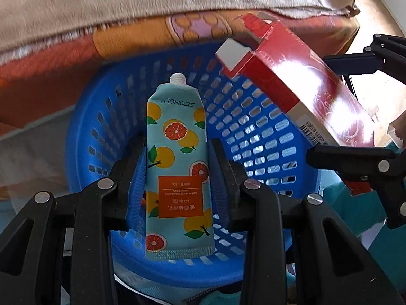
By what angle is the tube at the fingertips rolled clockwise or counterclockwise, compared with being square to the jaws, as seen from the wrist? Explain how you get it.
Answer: Ends: upper x=174, y=73; lower x=182, y=260
Axis, lower to upper (right, down, forward): (-0.07, -0.98, 0.16)
Fingers: (-0.12, -0.53, 0.84)
Result: 3 degrees CCW
